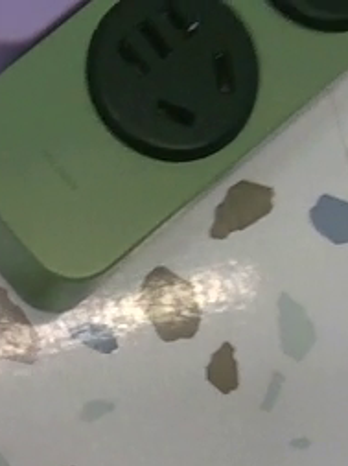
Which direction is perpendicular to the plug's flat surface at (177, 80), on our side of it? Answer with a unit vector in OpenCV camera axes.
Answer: x=0.32, y=-0.29, z=-0.90
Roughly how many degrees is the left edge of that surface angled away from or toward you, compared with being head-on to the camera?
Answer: toward by 21 deg
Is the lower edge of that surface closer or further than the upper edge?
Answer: closer
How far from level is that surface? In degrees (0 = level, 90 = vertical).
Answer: 1 deg
